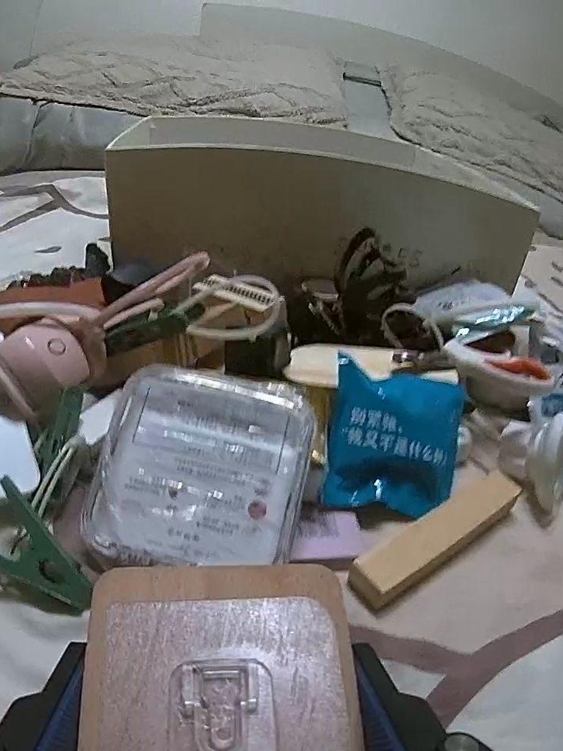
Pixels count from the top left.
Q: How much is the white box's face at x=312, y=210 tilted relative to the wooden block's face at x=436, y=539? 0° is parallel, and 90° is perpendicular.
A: 89 deg
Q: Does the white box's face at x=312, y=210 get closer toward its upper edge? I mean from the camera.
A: yes
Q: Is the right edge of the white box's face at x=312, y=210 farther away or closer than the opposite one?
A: farther away
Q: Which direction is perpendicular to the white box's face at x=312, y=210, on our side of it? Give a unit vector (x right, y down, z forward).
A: x=0.13, y=0.58, z=-0.81
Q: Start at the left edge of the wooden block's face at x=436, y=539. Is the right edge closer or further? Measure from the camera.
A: further
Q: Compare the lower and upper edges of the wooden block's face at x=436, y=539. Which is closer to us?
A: lower
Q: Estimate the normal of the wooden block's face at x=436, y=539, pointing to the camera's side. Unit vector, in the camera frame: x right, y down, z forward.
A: x=0.11, y=-0.81, z=-0.58
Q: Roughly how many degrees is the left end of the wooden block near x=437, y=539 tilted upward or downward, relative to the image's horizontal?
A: 36 deg down
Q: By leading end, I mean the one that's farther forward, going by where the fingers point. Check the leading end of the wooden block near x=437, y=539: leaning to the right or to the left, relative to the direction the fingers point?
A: right
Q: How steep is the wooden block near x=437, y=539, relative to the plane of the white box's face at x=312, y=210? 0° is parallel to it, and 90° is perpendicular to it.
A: 30 deg
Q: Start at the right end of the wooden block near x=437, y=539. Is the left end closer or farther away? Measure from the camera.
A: closer
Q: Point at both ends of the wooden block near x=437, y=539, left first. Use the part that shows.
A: x=356, y=596 and x=514, y=479
